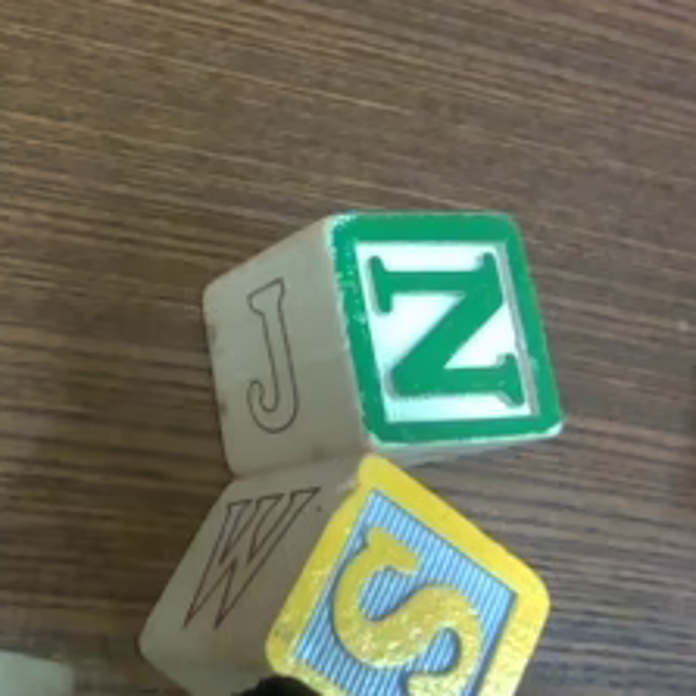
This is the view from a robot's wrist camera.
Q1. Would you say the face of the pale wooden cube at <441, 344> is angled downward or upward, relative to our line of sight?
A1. Upward

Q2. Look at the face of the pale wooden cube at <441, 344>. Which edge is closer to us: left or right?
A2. The left edge

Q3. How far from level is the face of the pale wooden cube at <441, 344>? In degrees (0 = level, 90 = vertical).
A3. 3°

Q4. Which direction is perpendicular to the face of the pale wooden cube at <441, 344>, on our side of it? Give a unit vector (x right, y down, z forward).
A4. (0.55, -0.26, -0.79)

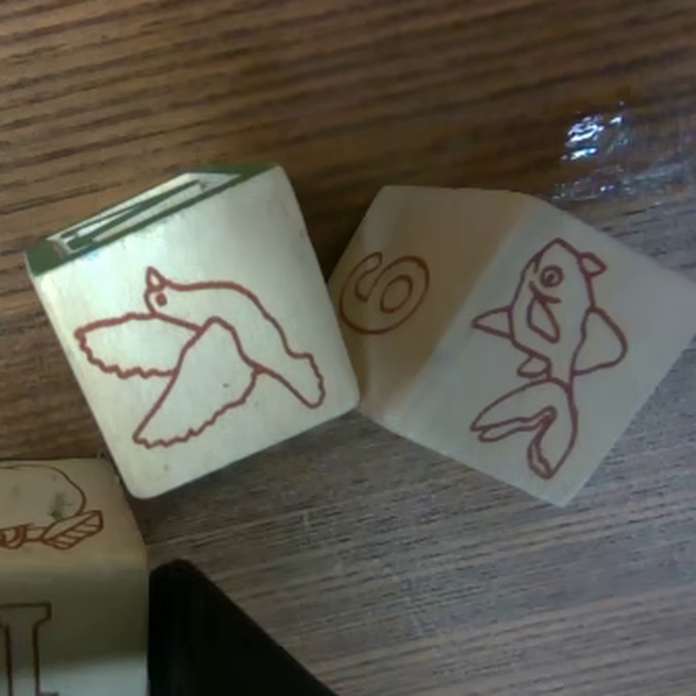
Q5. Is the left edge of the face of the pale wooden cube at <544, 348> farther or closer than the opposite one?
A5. Closer

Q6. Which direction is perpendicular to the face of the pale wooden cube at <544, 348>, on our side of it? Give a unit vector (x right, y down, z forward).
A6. (0.44, 0.26, -0.86)

